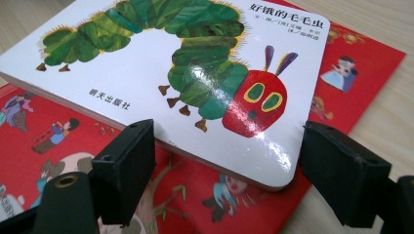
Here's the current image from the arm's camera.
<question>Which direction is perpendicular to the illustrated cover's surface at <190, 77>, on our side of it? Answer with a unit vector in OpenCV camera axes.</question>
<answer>(-0.01, -0.48, -0.88)</answer>
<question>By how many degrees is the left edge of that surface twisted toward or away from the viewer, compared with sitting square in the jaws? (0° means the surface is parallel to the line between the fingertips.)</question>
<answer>away from the viewer by 1°</answer>
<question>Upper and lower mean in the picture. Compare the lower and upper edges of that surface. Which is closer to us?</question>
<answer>the lower edge</answer>
